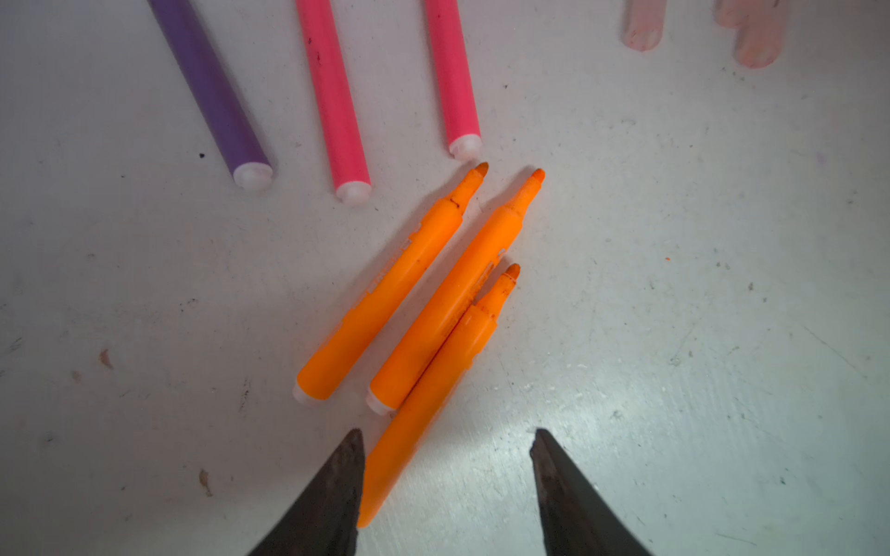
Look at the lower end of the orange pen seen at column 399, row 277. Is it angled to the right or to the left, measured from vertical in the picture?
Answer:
left
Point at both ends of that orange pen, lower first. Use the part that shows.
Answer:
column 302, row 403 and column 486, row 162
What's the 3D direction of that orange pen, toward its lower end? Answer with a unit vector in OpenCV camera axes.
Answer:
[-0.62, 0.78, -0.08]
